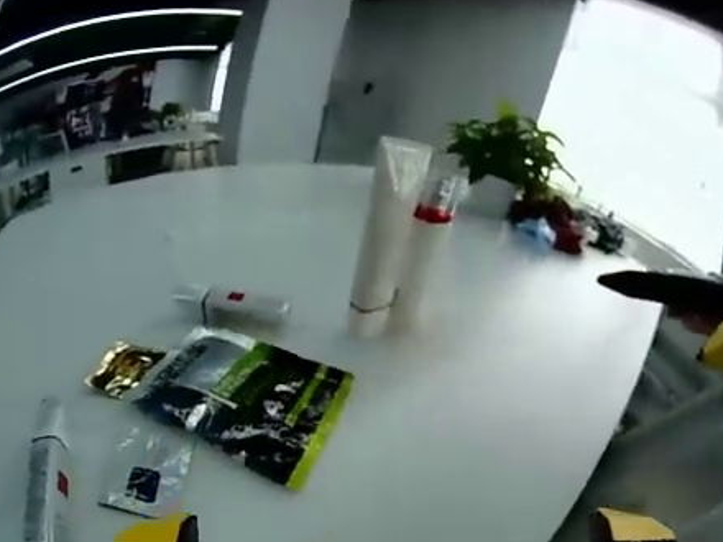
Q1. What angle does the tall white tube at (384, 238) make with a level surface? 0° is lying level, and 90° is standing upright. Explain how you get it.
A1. Ends: lower (363, 336); upper (408, 141)
Axis, upper to lower (right, down, forward): (-0.17, 0.90, 0.40)
Up: (0.18, -0.89, -0.42)
Result: 88 degrees.

